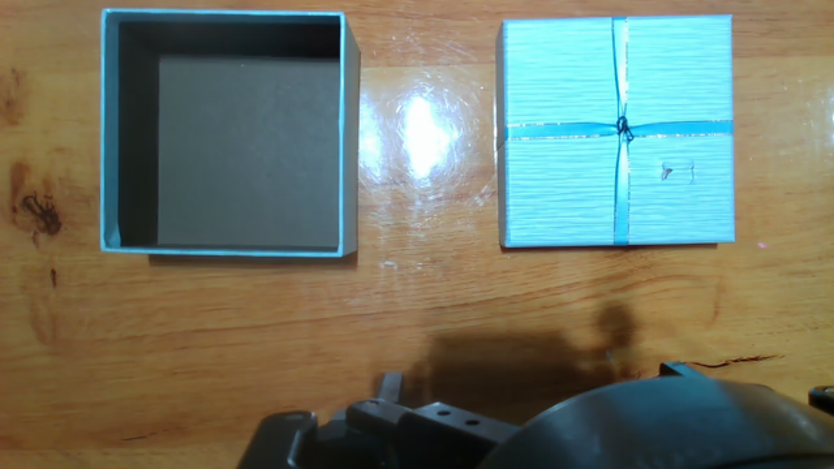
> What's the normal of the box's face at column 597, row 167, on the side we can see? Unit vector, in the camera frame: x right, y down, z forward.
(-0.03, 0.04, -1.00)
